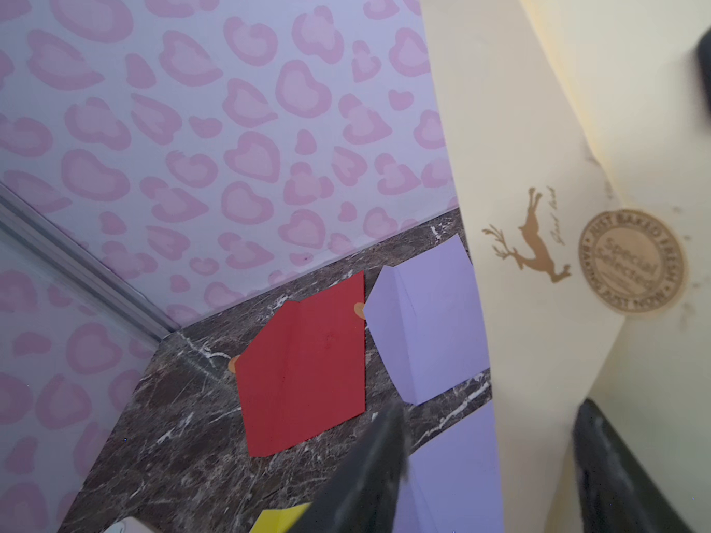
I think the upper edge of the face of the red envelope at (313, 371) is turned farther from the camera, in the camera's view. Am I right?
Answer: Yep.
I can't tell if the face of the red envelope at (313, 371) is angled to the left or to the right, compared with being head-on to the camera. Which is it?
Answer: To the left.
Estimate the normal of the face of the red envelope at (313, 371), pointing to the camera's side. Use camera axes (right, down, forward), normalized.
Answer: [-0.46, -0.69, -0.56]
